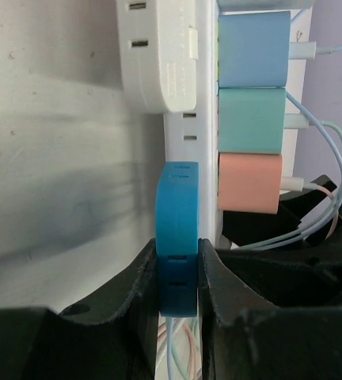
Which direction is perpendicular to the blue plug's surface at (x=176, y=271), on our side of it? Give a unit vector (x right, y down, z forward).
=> (-0.04, 0.20, -0.98)
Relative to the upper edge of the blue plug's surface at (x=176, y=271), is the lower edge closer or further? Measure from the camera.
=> further
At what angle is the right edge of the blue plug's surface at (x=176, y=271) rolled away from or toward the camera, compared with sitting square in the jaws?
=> 2° away
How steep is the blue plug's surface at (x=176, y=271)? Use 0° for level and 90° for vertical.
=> 58°
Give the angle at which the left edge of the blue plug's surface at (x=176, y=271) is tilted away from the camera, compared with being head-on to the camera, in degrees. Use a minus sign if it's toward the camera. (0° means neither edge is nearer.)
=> 1
